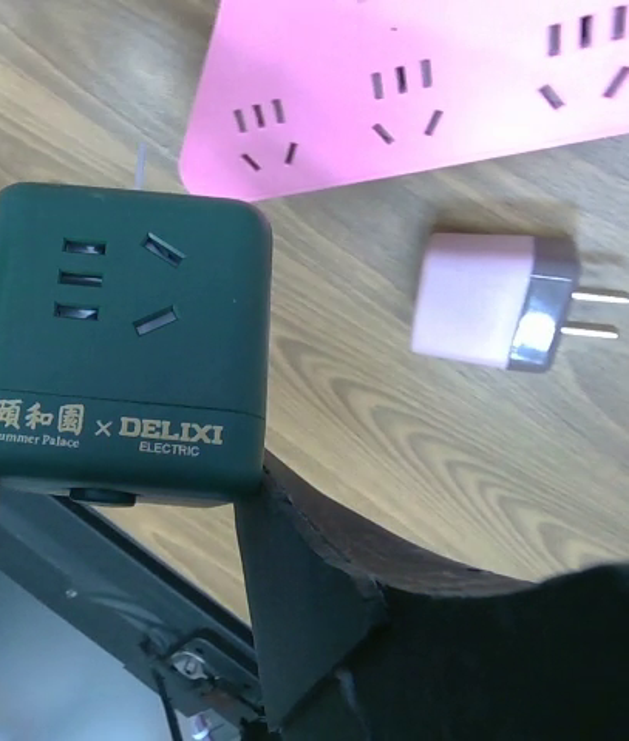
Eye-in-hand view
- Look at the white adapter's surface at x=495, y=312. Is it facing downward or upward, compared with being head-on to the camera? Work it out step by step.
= Normal (right, down, forward): (-0.25, 0.51, -0.83)
Result: Down.
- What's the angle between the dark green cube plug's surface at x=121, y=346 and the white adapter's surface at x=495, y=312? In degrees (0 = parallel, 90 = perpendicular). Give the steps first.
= Normal (right, down, forward): (0.29, -0.23, -0.93)
Other normal: (-0.25, 0.51, -0.83)
Result: 55°.
